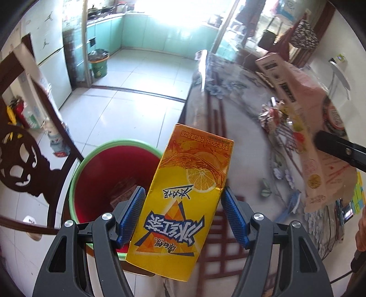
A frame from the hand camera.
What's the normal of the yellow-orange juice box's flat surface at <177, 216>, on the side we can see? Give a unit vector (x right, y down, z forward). x=0.02, y=-0.43, z=-0.90
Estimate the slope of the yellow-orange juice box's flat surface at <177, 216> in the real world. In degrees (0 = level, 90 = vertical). 15°.
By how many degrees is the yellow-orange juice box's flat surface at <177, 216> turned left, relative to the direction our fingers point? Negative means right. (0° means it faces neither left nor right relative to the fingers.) -1
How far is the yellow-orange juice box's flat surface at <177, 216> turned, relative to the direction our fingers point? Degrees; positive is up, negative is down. 38
